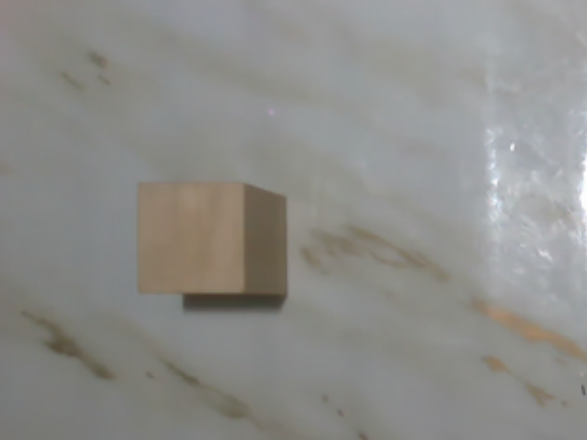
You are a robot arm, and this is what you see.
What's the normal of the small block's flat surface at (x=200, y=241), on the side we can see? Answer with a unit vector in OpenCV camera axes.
(-0.38, -0.12, -0.92)
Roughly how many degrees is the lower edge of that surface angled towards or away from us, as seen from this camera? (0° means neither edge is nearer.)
towards by 6°
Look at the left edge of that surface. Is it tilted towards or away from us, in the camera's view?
away
